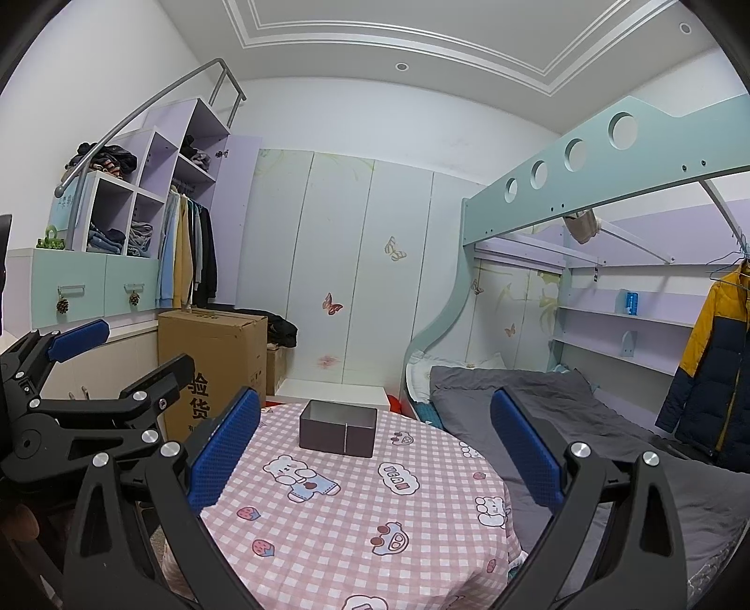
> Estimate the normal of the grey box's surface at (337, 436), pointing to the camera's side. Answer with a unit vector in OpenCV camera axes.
(-0.02, 0.06, -1.00)
